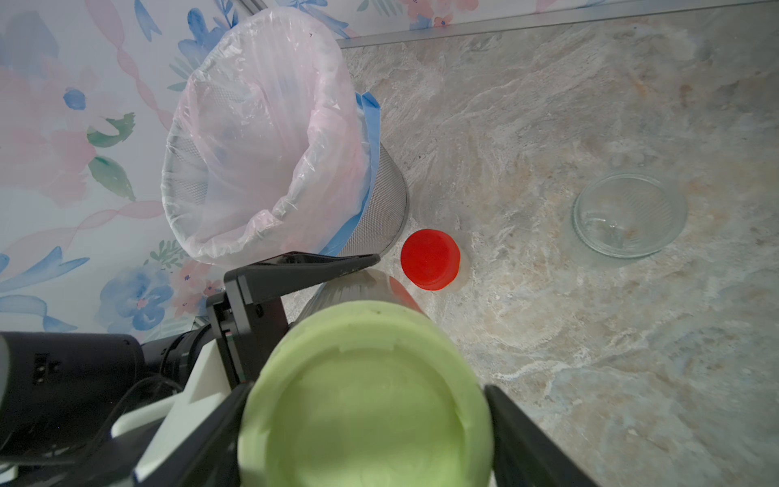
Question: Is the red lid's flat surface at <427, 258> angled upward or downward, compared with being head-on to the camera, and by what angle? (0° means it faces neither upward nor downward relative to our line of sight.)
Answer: 5° upward

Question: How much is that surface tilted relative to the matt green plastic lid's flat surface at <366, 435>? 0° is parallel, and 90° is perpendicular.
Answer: 29°

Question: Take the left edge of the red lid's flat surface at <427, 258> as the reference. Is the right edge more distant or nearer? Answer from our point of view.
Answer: nearer

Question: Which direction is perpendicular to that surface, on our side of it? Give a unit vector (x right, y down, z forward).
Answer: [-0.37, -0.13, -0.92]

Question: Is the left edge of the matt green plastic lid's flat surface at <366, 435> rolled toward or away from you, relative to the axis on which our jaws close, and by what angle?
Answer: 1° toward me

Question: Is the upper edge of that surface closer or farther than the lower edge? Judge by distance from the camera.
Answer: closer

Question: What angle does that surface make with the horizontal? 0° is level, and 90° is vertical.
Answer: 33°

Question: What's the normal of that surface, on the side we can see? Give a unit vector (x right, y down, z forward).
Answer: [0.07, 0.09, -0.99]

